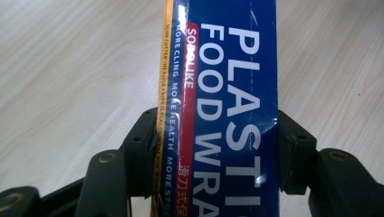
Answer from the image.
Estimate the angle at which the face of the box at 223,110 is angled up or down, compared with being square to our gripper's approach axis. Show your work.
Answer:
Normal (right, down, forward): [0.12, -0.14, -0.98]
Fingers: [0.00, -0.30, 0.95]
Result: Up by 25°
